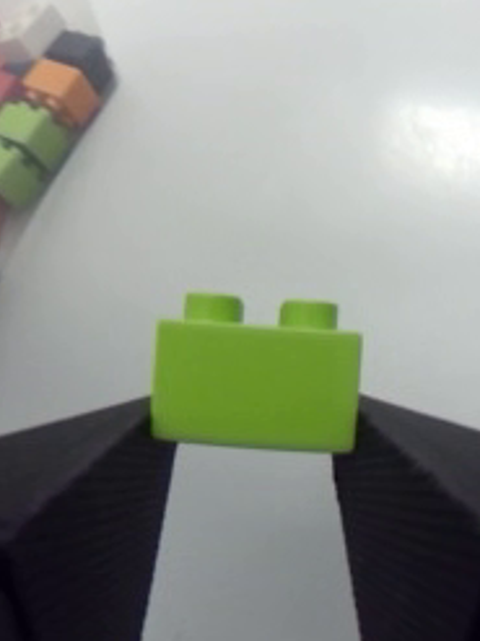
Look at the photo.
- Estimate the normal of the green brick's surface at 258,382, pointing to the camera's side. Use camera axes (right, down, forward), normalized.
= (-0.05, 0.05, -1.00)
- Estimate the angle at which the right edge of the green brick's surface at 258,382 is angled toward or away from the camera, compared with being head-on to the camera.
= Toward by 1 degree
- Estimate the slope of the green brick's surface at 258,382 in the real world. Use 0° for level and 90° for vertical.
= 24 degrees
